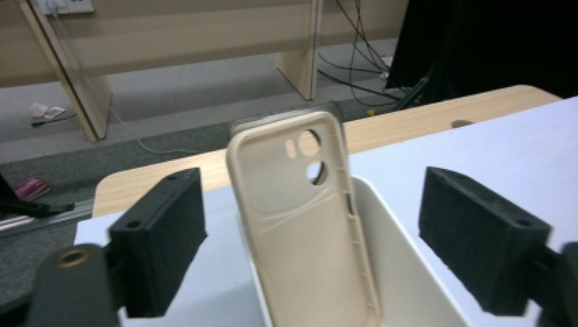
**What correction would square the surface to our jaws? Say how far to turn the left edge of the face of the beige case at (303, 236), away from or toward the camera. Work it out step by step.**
Normal (right, down, forward): x=0.50, y=0.04, z=-0.87
Line between the fingertips: x=1.00, y=0.00, z=0.00
Result: Turn it away from the camera by 30 degrees

